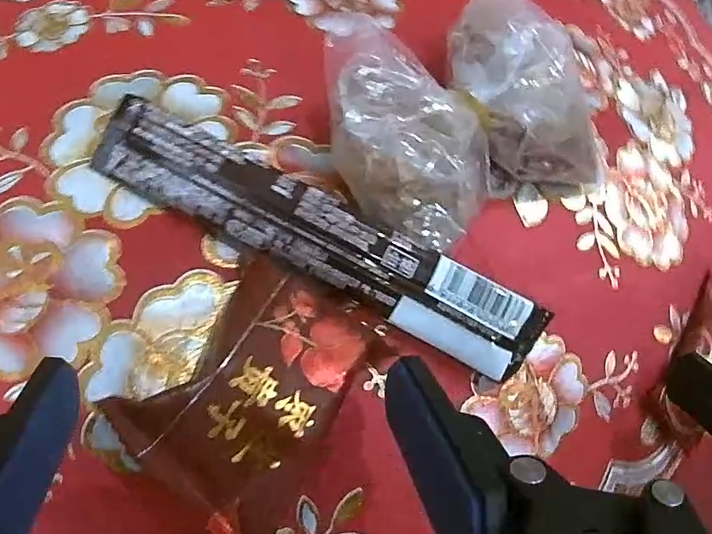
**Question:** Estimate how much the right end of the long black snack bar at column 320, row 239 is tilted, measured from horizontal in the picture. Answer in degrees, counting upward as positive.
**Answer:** -28

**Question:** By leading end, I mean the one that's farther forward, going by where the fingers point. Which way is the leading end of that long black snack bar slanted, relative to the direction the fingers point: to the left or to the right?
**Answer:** To the left.

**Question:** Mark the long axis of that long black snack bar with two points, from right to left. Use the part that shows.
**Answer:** column 532, row 354 and column 105, row 126

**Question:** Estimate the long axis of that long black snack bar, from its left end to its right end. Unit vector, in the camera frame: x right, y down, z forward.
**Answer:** x=0.88, y=0.47, z=0.09

